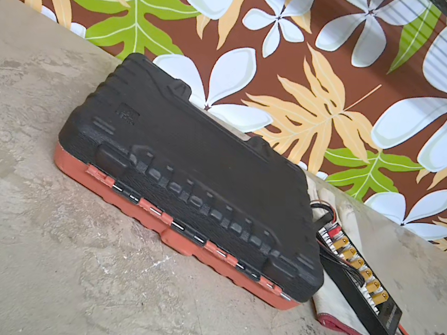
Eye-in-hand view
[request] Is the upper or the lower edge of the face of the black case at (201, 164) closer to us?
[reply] the lower edge
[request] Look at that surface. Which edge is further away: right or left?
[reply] the right edge
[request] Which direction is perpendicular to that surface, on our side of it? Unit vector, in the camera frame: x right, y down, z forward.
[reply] (0.58, -0.67, -0.47)
